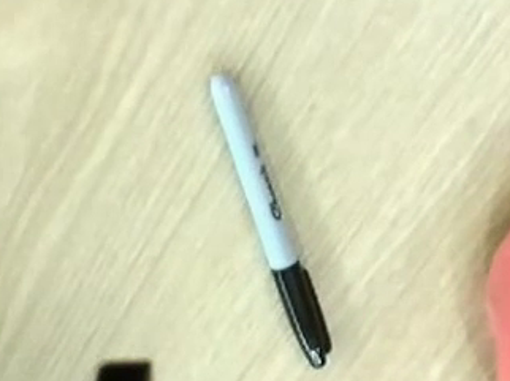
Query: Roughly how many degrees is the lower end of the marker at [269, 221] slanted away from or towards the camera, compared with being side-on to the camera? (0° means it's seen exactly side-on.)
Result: 15 degrees away from the camera
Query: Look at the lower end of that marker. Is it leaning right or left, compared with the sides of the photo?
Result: right
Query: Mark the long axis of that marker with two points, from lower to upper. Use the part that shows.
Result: [322, 366] and [215, 74]
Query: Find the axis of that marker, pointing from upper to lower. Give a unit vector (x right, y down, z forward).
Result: x=0.34, y=0.91, z=0.22
